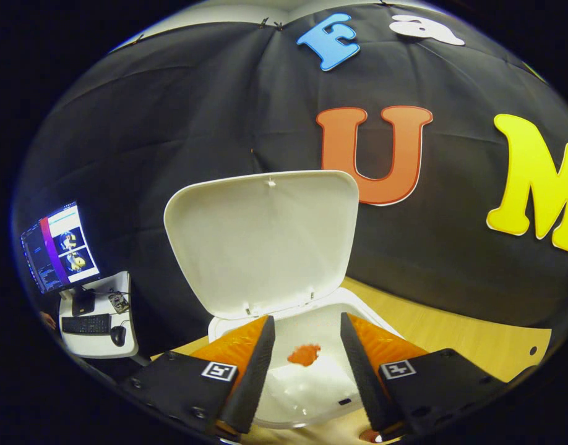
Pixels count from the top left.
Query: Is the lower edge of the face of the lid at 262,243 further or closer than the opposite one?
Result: further
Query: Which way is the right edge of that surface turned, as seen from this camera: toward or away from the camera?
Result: away
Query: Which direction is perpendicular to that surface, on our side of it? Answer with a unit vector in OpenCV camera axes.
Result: [0.31, 0.40, -0.86]
